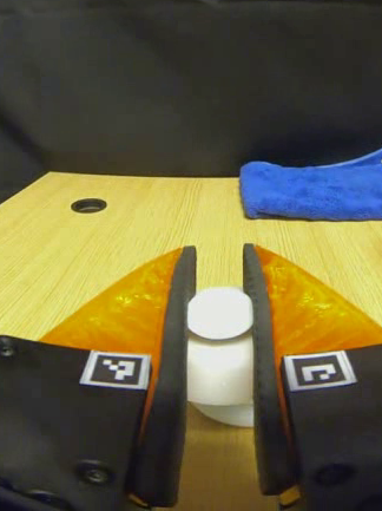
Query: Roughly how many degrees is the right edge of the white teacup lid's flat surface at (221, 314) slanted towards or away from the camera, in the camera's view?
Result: towards by 2°
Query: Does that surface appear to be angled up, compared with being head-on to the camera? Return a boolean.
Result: true
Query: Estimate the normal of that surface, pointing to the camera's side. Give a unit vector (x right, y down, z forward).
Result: x=-0.06, y=-0.76, z=-0.64
